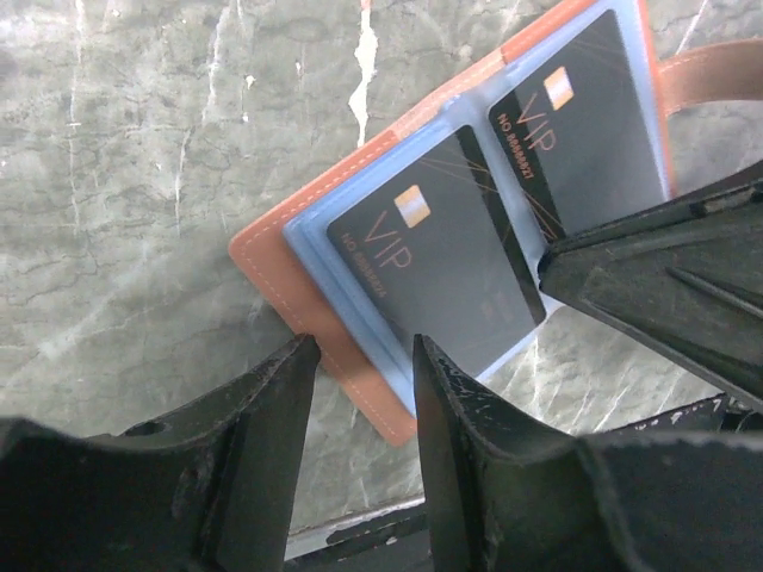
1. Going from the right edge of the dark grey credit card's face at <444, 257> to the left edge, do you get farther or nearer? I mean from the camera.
nearer
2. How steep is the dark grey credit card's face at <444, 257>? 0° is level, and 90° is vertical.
1 degree
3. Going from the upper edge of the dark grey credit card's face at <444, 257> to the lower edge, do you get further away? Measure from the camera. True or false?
true
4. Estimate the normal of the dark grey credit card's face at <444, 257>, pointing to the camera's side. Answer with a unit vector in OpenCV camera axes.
(0.41, 0.34, -0.85)
